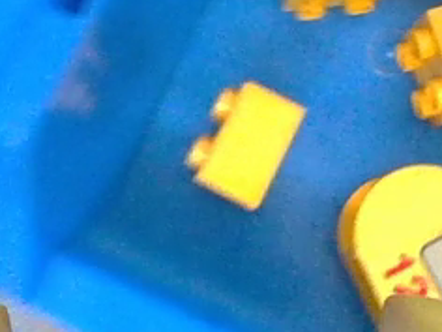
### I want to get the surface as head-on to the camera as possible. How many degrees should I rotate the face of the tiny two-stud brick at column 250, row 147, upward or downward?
turn it 6° downward

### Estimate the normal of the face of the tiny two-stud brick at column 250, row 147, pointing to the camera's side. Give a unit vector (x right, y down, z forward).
[0.01, -0.08, -1.00]

